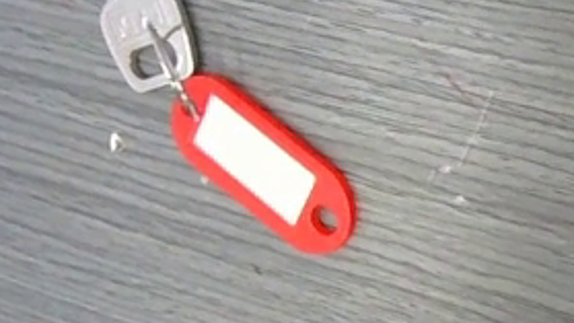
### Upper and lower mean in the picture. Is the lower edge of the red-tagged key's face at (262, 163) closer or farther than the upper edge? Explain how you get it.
Normal (right, down, forward): [-0.64, 0.22, -0.73]
Result: farther

